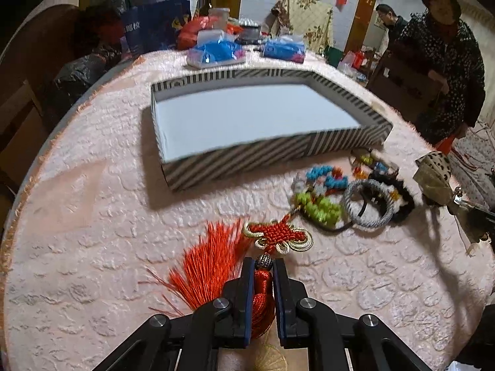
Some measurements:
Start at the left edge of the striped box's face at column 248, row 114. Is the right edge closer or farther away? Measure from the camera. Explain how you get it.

Normal (right, down, forward): x=0.08, y=-0.65, z=-0.76
Result: Farther away.

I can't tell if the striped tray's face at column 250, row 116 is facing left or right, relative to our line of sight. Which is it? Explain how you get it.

Normal (right, down, forward): x=0.08, y=-0.65, z=-0.76
Result: Right.

